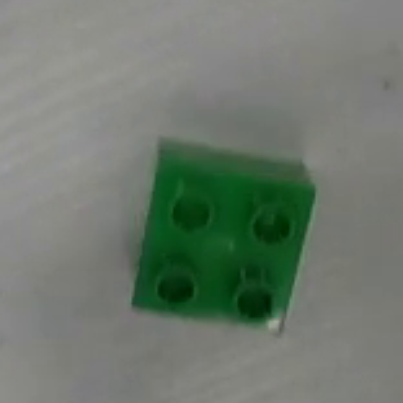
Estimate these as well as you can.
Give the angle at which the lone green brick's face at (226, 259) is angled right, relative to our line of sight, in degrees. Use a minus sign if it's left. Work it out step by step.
Normal (right, down, forward): [0.06, 0.22, -0.97]
Result: 5
